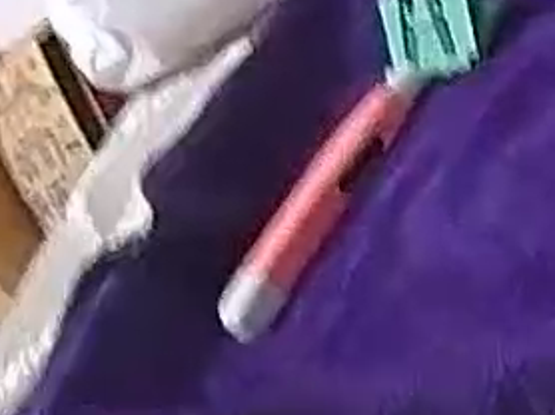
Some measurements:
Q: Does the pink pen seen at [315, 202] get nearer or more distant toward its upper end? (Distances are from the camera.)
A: more distant
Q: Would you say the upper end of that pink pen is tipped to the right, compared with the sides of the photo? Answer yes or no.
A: yes
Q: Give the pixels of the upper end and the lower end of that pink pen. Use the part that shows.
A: [406, 75] and [231, 335]
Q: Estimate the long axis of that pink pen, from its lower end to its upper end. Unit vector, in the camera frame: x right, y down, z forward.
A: x=0.56, y=-0.77, z=0.30
